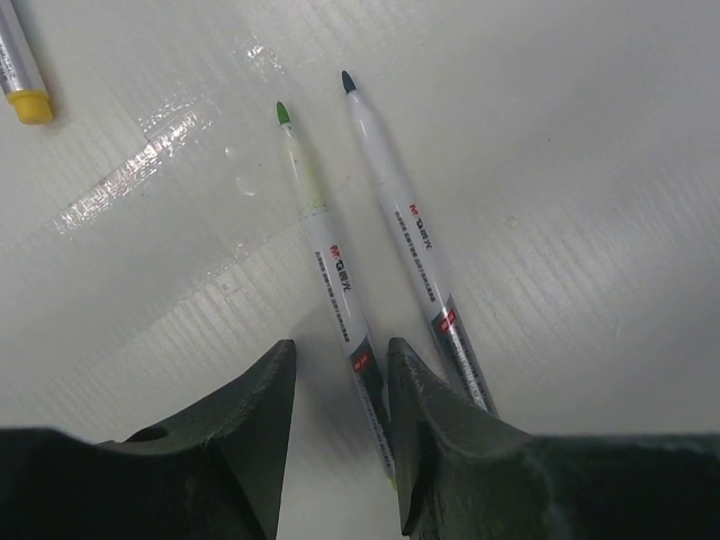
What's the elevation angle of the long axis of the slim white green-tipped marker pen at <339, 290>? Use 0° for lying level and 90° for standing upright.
2 deg.
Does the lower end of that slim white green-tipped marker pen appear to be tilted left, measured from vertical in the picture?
No.
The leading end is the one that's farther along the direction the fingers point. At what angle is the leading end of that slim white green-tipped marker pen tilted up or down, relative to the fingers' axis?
Up by 49 deg.
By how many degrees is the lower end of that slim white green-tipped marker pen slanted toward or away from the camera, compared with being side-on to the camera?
Away by 9 deg.
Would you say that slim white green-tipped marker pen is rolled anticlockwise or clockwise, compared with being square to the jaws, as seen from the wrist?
Anticlockwise.
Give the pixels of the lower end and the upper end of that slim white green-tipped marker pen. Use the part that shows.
<398, 480> and <280, 102>
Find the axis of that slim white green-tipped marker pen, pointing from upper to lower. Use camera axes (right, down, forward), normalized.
x=0.29, y=0.95, z=0.10
